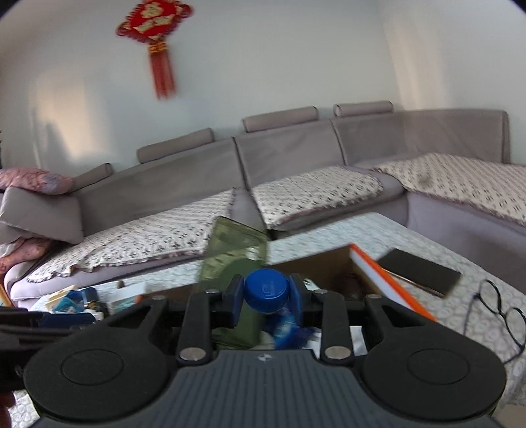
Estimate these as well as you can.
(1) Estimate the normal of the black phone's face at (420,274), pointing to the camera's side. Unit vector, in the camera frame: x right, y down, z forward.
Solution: (-0.24, -0.93, -0.29)
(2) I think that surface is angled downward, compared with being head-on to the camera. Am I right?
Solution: no
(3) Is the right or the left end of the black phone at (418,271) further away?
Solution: the left end
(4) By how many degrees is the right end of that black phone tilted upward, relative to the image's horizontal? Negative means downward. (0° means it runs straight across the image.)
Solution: -24
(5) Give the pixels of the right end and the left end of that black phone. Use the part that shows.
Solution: (456,288) and (379,255)
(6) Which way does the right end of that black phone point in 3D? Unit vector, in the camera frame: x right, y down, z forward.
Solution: (0.40, 0.18, -0.90)
